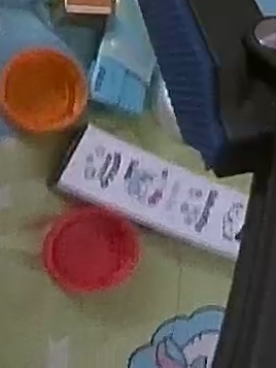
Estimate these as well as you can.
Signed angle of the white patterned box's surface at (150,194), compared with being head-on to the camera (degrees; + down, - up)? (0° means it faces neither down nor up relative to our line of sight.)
-7
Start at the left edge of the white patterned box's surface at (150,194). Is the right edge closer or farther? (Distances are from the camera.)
farther
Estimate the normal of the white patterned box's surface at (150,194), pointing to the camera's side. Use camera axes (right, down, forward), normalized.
(0.37, -0.12, -0.92)
